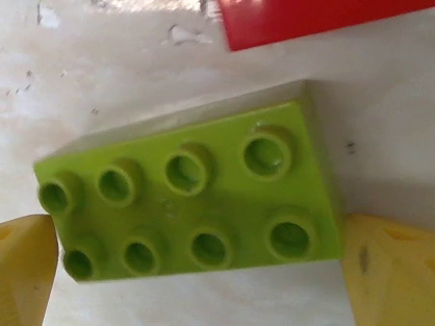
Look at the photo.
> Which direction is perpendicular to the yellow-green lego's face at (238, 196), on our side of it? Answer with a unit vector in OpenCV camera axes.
[-0.26, 0.37, -0.89]
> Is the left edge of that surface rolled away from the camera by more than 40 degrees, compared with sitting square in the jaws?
Nope
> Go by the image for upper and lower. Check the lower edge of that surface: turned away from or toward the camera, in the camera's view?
Away
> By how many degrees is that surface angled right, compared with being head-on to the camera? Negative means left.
-14
